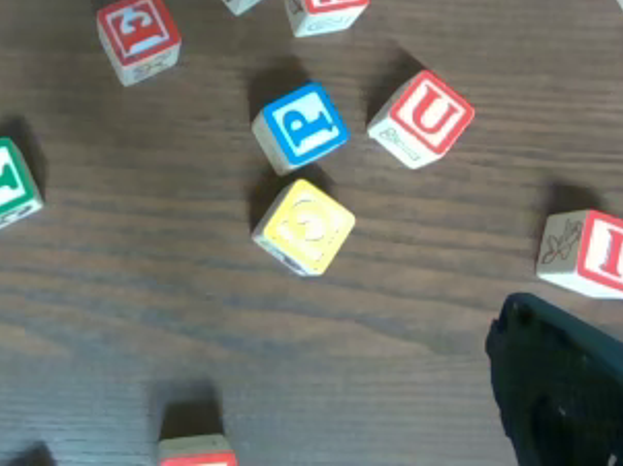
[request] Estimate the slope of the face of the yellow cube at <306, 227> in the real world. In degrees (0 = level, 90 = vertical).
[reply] 1 deg
